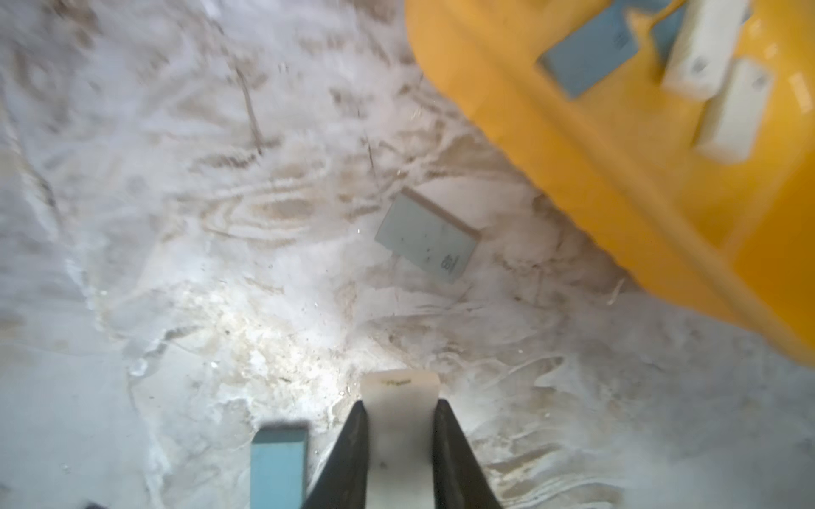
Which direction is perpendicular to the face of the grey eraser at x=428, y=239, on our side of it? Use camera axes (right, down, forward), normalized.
[0.14, 0.08, -0.99]
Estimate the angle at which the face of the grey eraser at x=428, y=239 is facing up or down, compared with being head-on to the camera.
2 degrees down
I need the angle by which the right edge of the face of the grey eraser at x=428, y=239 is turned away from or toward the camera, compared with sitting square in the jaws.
8 degrees away
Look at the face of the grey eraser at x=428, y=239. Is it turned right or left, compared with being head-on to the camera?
right
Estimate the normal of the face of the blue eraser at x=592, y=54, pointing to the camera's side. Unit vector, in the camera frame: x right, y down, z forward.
[0.10, 0.09, -0.99]
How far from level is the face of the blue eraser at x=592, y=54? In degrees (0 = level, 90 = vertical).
2 degrees
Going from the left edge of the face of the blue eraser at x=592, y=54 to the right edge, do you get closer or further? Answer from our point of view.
further
